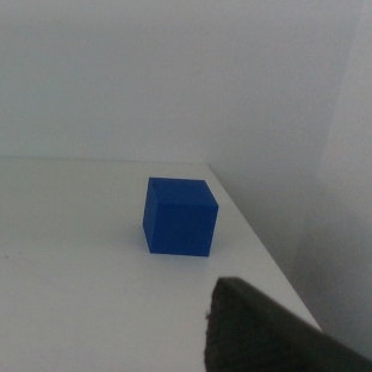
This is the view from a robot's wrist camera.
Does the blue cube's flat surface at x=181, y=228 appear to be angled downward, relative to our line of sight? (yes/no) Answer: yes
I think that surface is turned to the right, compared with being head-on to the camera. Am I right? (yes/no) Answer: yes
